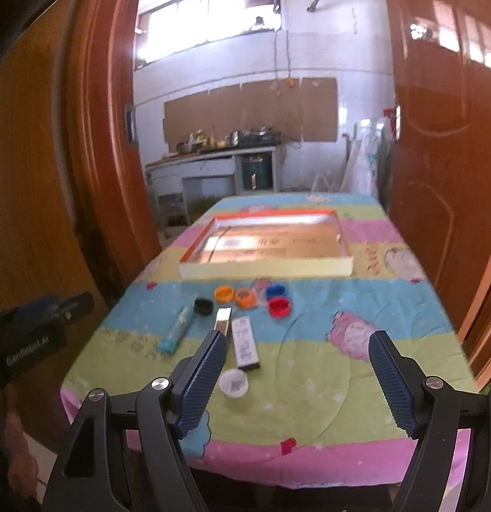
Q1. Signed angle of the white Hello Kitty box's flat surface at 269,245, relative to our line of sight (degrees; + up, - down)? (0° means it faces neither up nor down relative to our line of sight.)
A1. 63

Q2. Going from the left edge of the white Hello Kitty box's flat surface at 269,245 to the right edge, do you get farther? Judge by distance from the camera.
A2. No

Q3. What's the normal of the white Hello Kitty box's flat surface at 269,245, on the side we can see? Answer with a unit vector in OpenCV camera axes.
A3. (-0.15, -0.86, -0.48)

